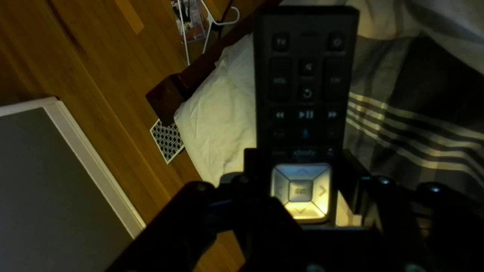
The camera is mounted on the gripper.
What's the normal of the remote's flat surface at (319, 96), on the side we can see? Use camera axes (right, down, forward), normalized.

x=-0.03, y=0.33, z=-0.94

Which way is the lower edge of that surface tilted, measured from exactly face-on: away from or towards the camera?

away

